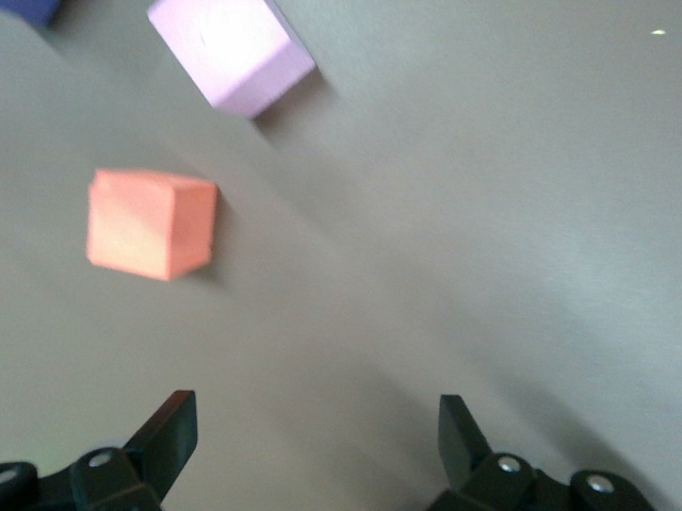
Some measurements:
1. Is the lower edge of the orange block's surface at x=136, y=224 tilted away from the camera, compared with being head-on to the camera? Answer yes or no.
Yes.
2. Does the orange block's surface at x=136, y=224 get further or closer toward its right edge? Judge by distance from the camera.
Closer.
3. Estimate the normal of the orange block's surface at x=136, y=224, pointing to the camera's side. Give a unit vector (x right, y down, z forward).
(-0.17, 0.21, -0.96)
